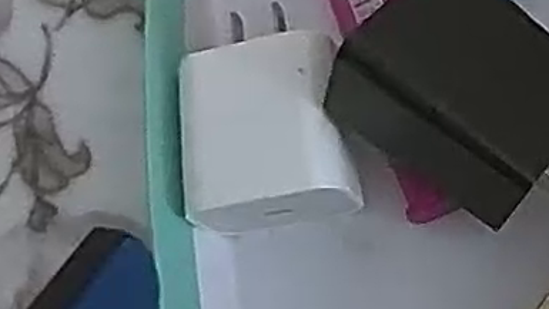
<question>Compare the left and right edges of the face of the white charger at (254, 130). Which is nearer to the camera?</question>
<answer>right</answer>
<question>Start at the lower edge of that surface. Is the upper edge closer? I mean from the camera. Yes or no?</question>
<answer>no</answer>
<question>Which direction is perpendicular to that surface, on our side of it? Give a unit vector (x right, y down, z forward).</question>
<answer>(-0.34, -0.28, -0.90)</answer>
